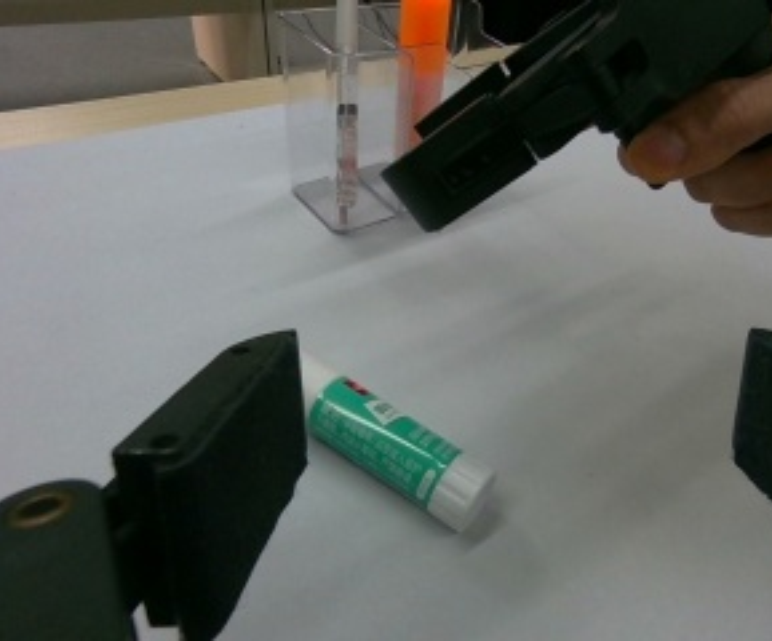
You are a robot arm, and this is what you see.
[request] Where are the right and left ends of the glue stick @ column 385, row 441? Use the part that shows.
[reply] column 484, row 510 and column 286, row 371
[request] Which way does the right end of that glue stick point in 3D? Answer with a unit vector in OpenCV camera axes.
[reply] x=0.77, y=0.49, z=-0.41
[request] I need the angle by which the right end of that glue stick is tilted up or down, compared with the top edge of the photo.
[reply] 35° down.
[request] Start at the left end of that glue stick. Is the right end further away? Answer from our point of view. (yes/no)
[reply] No.
